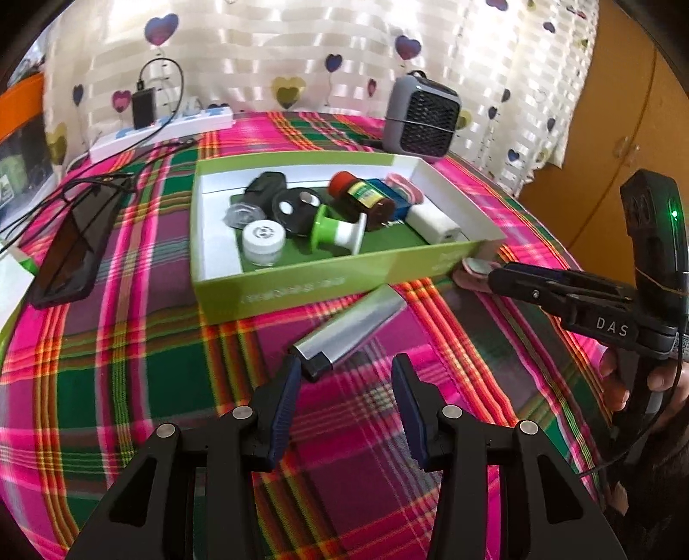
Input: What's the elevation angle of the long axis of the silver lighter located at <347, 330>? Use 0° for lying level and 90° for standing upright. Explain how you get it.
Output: Ends: left <297, 369>; right <397, 291>
Axis, right to left (right, down, forward): x=-0.69, y=0.44, z=-0.57
Up: x=0.20, y=-0.66, z=-0.73
Result: 0 deg
